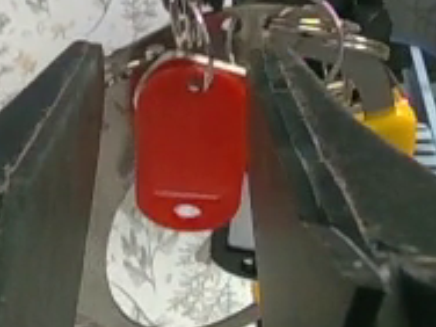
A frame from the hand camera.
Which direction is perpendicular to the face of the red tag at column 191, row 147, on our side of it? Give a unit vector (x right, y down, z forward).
x=-0.01, y=0.50, z=-0.87

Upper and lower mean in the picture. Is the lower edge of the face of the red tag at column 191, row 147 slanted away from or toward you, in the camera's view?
away

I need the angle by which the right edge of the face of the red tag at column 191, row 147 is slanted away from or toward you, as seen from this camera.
2 deg toward

